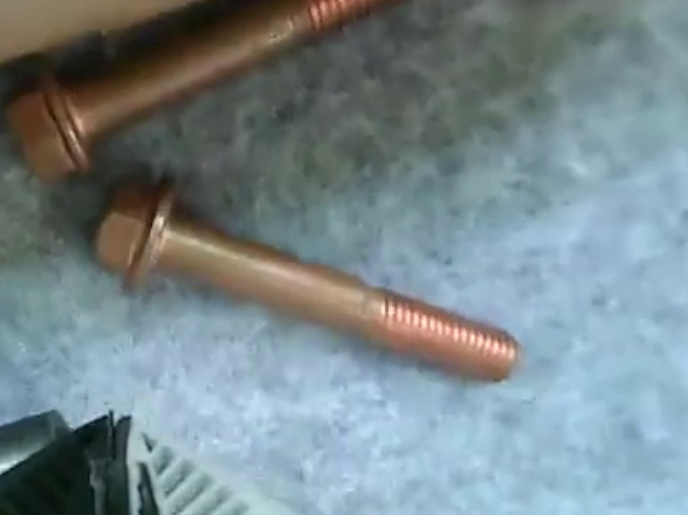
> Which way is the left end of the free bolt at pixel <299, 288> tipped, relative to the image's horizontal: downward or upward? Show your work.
Ends: left <101, 218>; right <516, 365>
Result: upward
